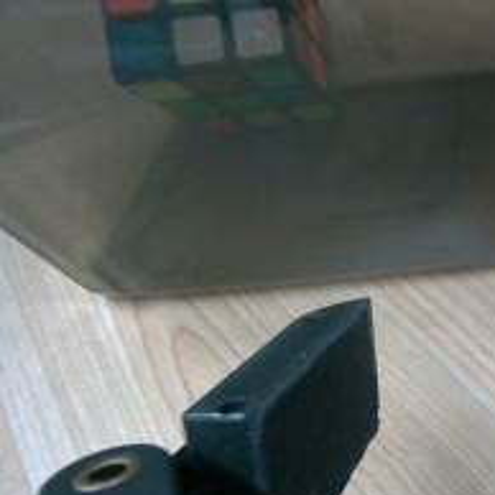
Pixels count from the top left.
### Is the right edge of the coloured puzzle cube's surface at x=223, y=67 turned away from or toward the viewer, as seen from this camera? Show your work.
Normal (right, down, forward): x=-0.18, y=0.78, z=-0.59
Result: Toward.

